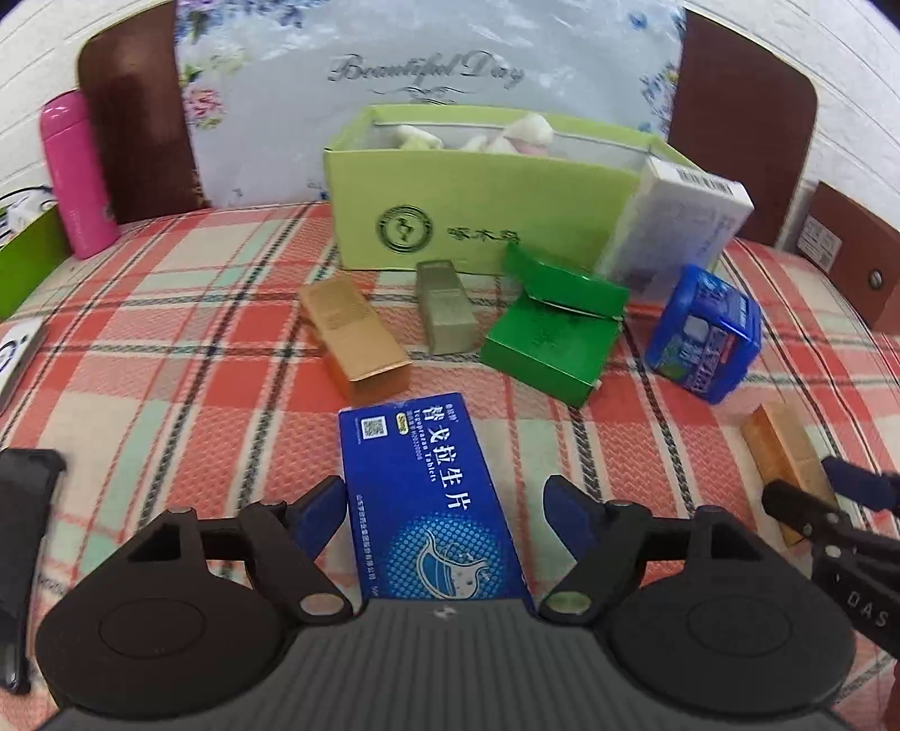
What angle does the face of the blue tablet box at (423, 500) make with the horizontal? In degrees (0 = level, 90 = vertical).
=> 6 degrees.
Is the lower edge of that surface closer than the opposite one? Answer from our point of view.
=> Yep.
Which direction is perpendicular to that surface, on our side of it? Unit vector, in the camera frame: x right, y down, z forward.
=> x=-0.05, y=-0.69, z=-0.72
